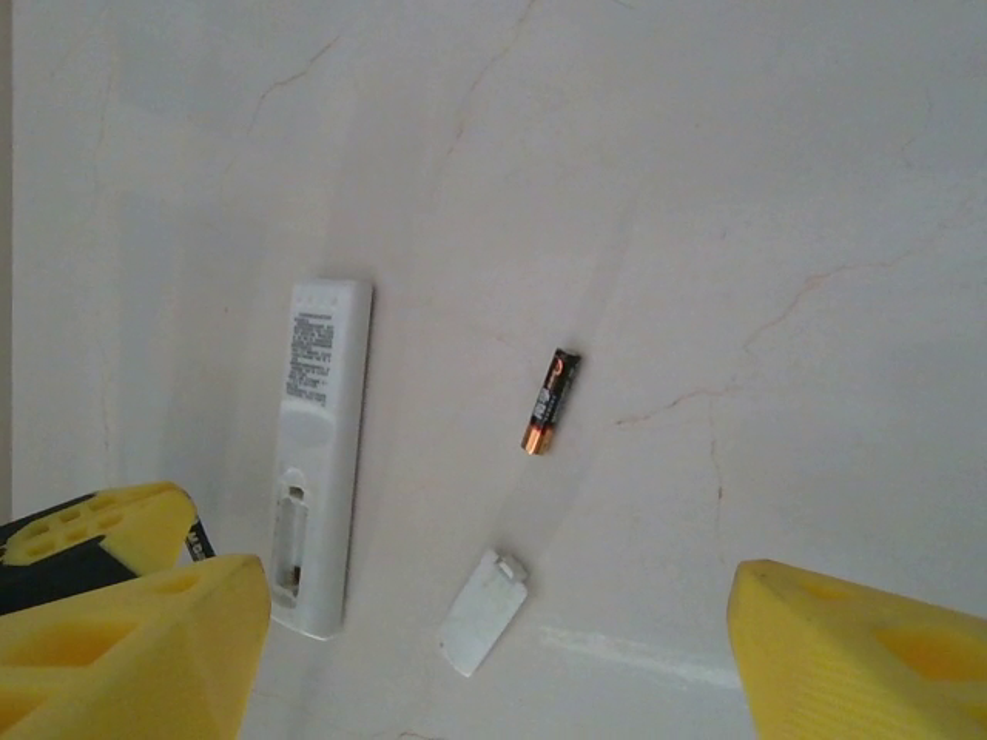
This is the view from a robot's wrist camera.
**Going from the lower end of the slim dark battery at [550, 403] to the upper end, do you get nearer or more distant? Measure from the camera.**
Nearer.

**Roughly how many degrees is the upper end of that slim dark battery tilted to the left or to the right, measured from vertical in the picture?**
19° right.

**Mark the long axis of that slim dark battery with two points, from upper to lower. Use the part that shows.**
[568, 352] and [532, 454]

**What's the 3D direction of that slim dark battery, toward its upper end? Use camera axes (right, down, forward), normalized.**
x=0.30, y=-0.93, z=-0.22

